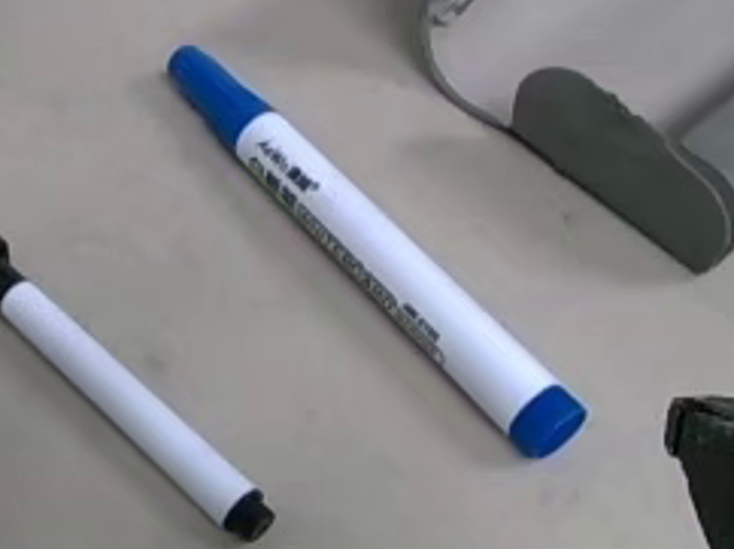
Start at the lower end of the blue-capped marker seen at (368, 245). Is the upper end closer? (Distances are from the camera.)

no

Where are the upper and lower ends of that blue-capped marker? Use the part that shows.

(177, 52) and (563, 443)

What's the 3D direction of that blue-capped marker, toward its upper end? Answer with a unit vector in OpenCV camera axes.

(-0.63, -0.66, 0.40)

